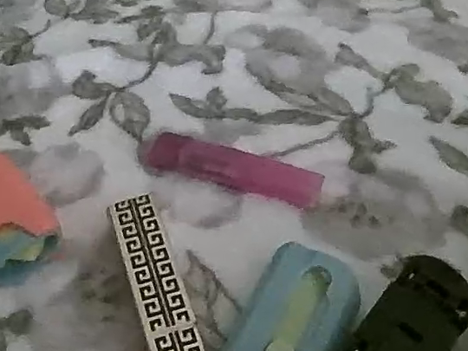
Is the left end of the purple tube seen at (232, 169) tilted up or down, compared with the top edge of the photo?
up
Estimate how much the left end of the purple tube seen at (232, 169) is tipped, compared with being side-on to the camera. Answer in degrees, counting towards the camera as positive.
-7
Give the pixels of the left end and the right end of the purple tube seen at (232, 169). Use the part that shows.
(143, 147) and (321, 194)
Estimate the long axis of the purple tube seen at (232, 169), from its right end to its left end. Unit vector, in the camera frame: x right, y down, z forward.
(-0.96, -0.26, 0.11)
